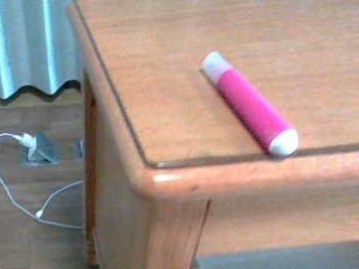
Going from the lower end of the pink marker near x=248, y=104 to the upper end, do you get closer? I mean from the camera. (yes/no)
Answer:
No
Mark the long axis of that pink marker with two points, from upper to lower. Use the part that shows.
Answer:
x=206, y=56 and x=291, y=153
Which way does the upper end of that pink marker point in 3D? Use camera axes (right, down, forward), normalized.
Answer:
x=-0.26, y=-0.48, z=0.84
